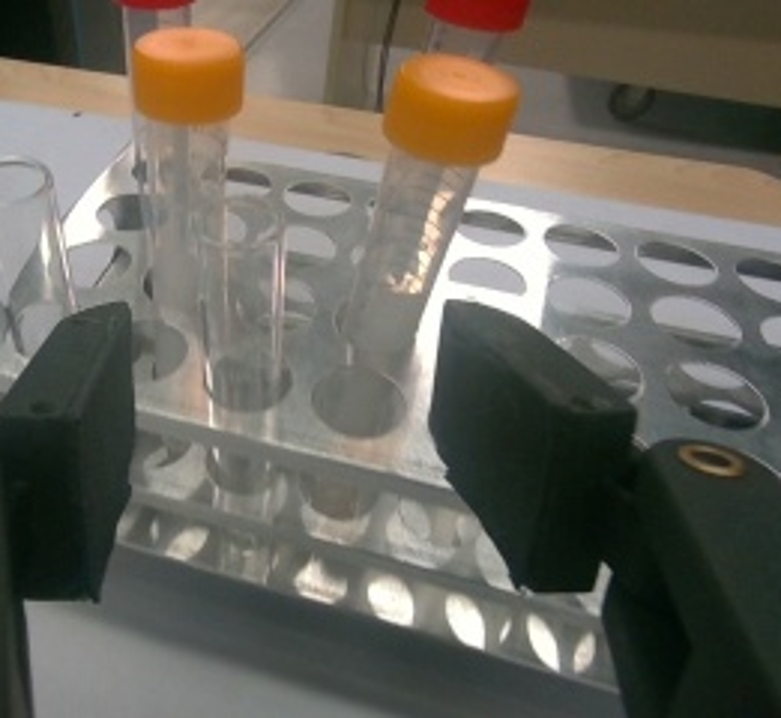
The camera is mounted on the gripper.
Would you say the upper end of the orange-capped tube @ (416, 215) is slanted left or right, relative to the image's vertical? Right.
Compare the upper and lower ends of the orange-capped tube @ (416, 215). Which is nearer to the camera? Upper.
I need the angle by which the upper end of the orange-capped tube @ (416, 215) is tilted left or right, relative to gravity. 4° right.
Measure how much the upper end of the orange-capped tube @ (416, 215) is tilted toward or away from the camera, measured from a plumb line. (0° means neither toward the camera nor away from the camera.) 1° toward.
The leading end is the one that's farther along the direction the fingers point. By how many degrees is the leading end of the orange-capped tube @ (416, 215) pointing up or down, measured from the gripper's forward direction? 60° down.
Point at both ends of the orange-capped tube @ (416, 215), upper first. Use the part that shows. (467, 59) and (371, 354)
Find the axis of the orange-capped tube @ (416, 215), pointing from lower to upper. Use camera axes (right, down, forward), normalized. x=0.23, y=-0.66, z=-0.71
